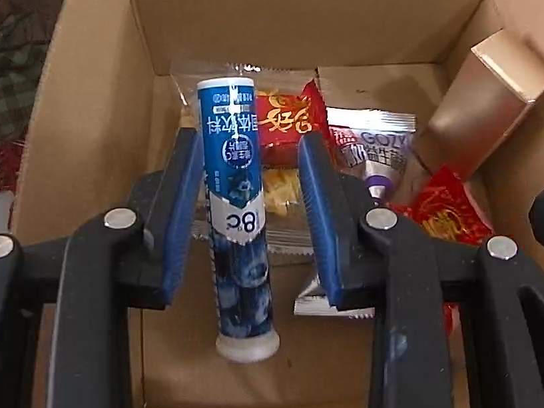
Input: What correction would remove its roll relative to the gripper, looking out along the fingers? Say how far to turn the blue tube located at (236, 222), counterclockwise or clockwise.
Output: turn it 4 degrees clockwise
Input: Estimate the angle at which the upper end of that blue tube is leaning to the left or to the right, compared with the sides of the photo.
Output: 4 degrees to the left
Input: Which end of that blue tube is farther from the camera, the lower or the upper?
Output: the lower end
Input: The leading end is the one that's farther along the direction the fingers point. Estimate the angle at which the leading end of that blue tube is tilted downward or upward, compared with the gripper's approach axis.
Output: 61 degrees upward
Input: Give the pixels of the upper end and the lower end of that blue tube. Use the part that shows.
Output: (227, 77) and (247, 364)
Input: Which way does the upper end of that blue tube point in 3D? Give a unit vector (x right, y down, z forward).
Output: x=-0.07, y=-0.98, z=-0.18
